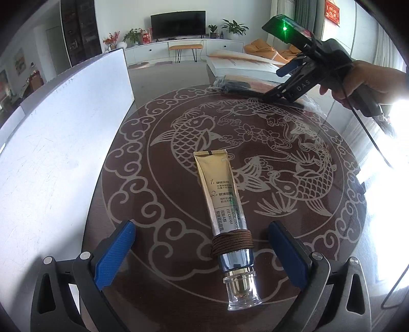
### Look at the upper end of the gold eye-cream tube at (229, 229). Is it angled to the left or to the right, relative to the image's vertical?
left

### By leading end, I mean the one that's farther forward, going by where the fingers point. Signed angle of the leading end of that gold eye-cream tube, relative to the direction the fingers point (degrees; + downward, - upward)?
-33

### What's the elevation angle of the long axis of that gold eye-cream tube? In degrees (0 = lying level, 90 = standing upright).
8°

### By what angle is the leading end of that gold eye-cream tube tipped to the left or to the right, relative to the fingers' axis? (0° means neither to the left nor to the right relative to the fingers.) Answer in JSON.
{"direction": "left", "degrees": 8}

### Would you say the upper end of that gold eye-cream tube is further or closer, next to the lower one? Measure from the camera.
further

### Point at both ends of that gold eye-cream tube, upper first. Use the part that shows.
(209, 148) and (245, 308)

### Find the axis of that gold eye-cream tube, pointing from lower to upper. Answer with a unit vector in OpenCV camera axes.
[-0.13, -0.69, 0.71]

